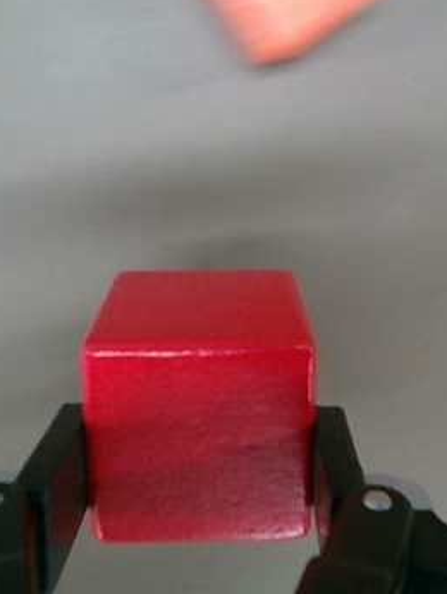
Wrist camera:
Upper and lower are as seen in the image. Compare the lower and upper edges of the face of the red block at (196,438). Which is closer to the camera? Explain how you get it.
Normal (right, down, forward): (0.00, 0.32, -0.95)
Result: the upper edge
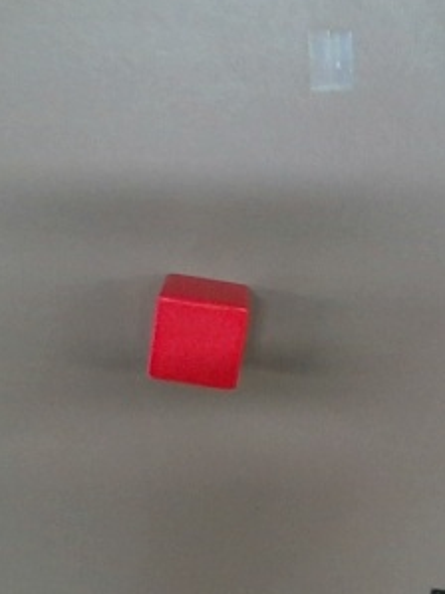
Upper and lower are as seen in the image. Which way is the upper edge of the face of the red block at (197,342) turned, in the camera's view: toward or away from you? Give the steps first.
Normal (right, down, forward): (0.02, 0.29, -0.96)
Result: toward me
